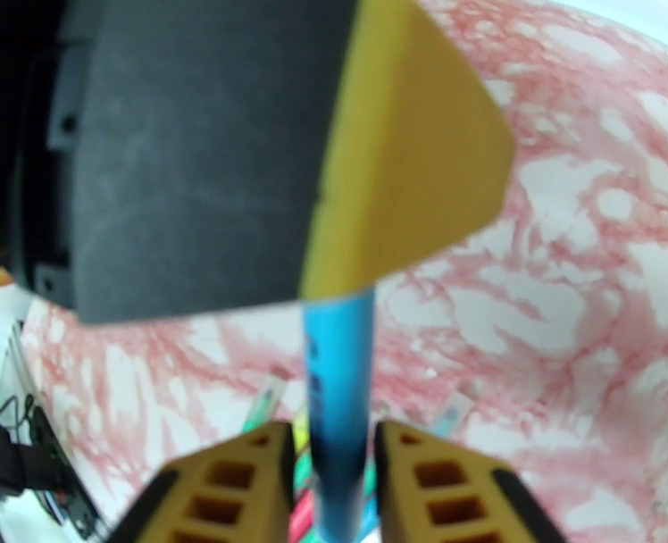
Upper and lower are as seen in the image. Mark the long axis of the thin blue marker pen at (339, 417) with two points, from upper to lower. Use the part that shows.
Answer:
(339, 286) and (338, 542)
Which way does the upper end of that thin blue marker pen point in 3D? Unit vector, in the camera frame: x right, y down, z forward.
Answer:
x=0.00, y=-0.96, z=-0.30
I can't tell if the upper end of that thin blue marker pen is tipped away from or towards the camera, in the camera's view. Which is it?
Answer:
towards
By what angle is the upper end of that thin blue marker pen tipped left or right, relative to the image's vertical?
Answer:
0 degrees
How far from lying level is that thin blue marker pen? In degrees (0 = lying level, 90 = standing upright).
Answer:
34 degrees
